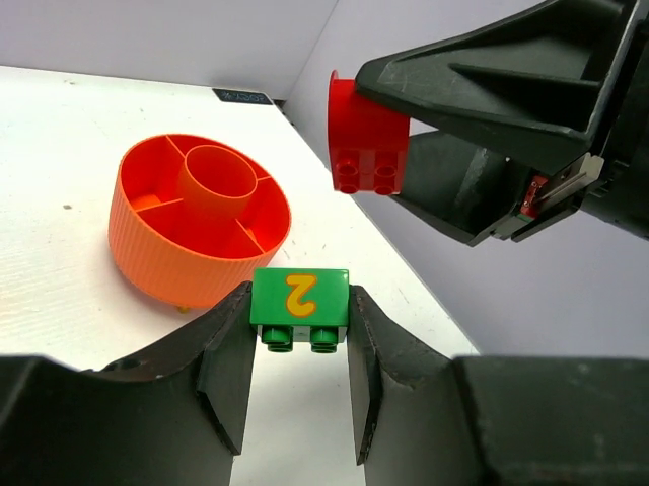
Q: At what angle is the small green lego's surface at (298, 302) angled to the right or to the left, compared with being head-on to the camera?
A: to the left by 6°
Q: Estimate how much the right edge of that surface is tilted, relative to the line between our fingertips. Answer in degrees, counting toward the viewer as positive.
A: 2
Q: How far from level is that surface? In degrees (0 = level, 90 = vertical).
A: 37°
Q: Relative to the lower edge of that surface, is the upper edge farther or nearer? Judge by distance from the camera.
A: farther
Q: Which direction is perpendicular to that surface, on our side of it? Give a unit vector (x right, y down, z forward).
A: x=-0.03, y=-0.42, z=-0.91
